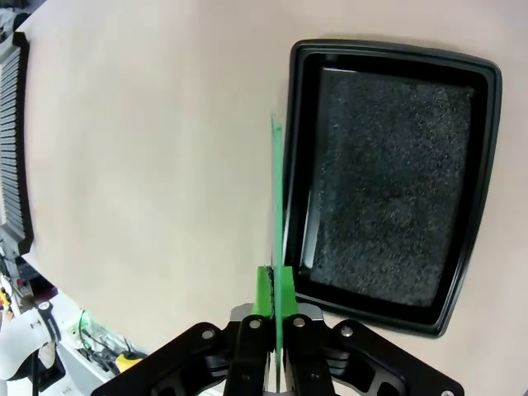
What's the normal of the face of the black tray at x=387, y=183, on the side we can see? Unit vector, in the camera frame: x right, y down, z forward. [-0.43, 0.19, -0.88]
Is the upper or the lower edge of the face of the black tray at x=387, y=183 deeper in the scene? lower
